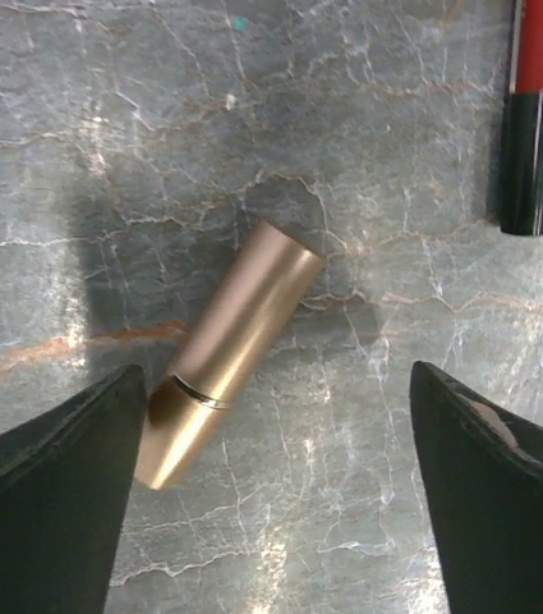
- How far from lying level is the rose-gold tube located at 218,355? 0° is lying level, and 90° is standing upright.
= 3 degrees.
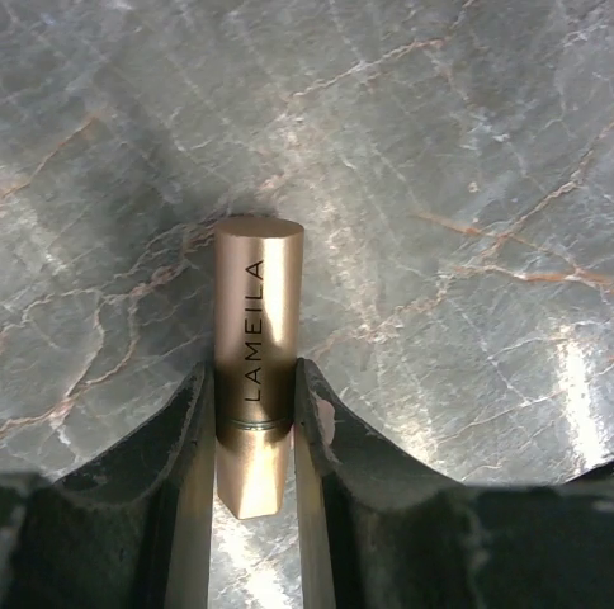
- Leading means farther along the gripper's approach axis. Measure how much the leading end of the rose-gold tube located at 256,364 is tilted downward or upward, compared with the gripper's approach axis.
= 59 degrees up.
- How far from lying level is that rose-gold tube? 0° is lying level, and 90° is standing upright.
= 1 degree.
